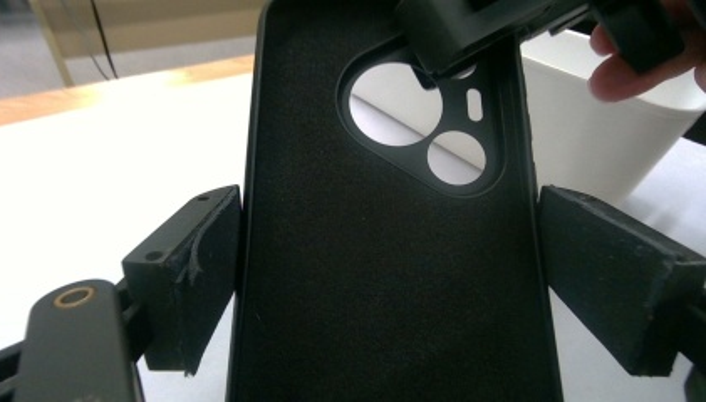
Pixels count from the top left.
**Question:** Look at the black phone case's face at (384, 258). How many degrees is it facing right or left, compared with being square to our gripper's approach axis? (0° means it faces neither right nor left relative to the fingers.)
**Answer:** 1° right

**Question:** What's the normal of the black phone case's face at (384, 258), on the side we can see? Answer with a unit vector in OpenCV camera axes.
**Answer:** [0.03, -0.28, -0.96]

